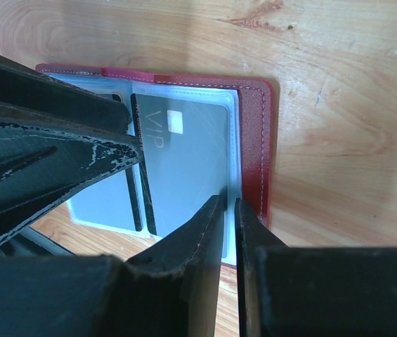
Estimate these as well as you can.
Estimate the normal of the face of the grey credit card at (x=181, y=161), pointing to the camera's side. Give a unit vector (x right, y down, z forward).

[-0.48, 0.36, -0.80]

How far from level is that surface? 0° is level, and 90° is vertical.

6°

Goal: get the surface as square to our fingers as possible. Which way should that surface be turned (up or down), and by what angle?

turn it down by 28°

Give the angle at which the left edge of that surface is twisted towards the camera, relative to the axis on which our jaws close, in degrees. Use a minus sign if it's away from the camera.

-21

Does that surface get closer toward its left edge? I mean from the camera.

no

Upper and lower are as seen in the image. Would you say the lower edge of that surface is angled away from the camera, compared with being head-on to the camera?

yes

